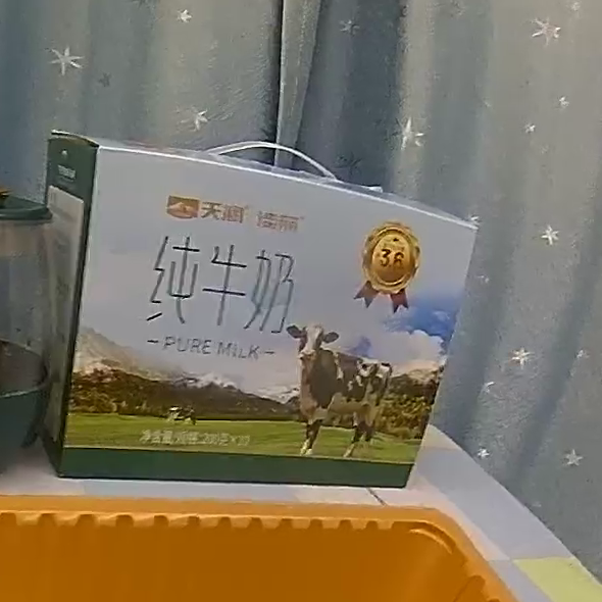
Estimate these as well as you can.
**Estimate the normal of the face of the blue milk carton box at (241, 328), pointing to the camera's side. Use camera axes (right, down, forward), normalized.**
x=0.48, y=0.25, z=-0.84

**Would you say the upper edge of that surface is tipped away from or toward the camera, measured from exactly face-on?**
Toward.

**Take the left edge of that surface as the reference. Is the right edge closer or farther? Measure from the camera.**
Farther.

